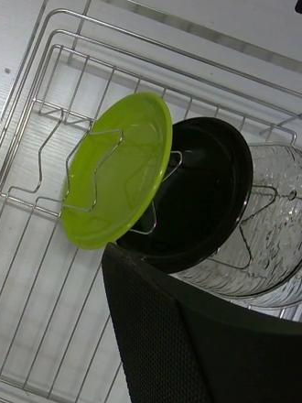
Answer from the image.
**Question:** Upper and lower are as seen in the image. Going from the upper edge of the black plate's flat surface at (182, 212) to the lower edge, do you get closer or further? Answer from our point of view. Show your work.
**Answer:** Normal (right, down, forward): x=-0.55, y=-0.37, z=-0.75
Result: Closer.

